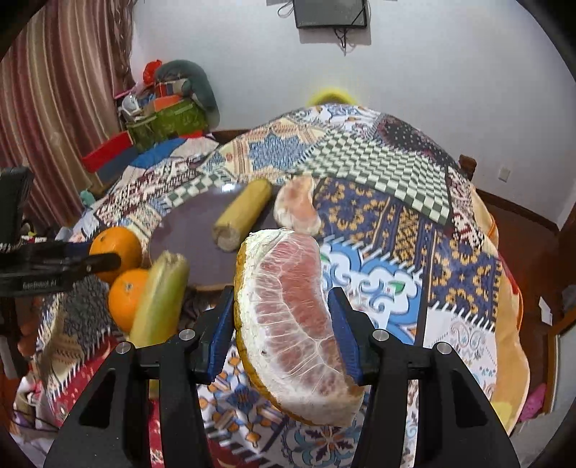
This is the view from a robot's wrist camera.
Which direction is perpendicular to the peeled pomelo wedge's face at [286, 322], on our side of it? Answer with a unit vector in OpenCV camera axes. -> x=0.22, y=-0.68, z=-0.70
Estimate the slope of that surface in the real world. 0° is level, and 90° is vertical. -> 14°
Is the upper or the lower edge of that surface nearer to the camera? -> The lower edge
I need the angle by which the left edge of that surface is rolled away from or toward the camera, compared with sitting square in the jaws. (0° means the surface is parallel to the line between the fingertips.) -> 11° toward the camera
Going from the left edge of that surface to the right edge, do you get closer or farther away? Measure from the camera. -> Farther away
